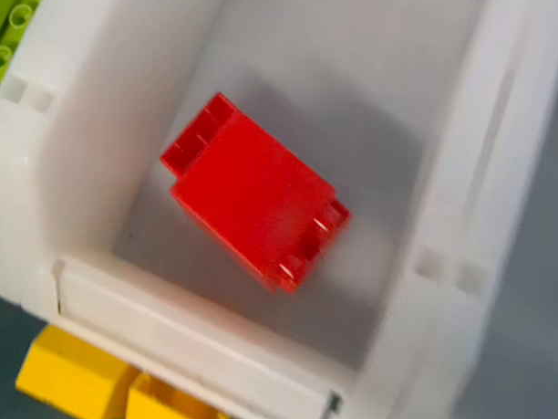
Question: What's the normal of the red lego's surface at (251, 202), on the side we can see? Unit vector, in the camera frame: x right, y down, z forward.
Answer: [0.01, -0.23, -0.97]

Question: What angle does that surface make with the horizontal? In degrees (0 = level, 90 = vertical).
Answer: 8°

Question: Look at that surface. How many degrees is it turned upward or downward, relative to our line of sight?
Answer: up by 14°

